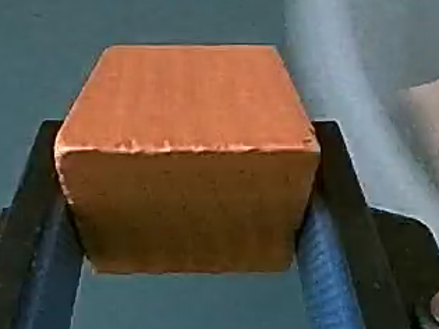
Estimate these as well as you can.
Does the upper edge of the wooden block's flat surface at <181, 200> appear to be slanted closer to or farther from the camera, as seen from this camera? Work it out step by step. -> Normal (right, down, forward): [0.03, 0.70, -0.72]
Result: closer
